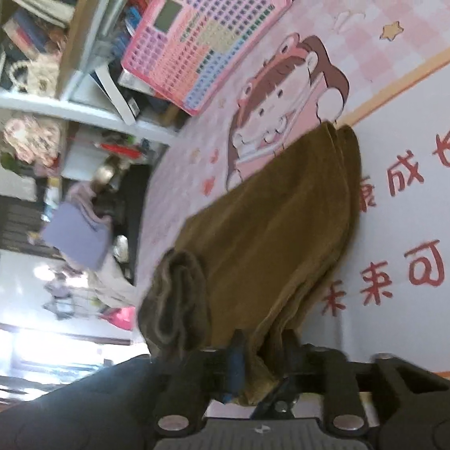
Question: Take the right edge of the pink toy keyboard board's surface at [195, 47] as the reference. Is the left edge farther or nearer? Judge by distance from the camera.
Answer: Farther

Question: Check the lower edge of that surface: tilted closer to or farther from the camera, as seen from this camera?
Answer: Farther

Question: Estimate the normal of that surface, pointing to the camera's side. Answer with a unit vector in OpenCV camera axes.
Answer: [-0.35, 0.68, -0.64]

